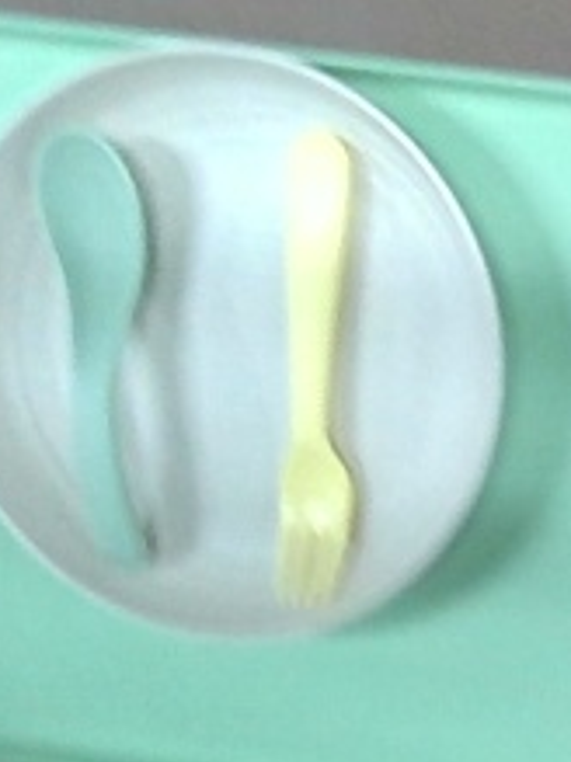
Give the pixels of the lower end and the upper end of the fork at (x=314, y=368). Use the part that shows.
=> (x=311, y=607) and (x=318, y=126)
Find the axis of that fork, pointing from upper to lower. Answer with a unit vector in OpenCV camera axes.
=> [-0.02, 1.00, 0.09]
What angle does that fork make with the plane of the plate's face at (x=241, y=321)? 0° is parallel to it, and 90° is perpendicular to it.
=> 2 degrees
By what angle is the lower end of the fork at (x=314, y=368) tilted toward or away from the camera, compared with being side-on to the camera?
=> away by 5 degrees
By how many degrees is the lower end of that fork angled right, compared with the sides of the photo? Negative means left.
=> -1
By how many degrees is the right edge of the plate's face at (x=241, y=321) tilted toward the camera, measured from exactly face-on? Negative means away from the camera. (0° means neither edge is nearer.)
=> 32
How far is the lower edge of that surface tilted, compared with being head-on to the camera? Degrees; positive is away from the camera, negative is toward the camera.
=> 4
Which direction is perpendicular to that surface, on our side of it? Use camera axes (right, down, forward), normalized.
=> [-0.51, 0.09, -0.86]
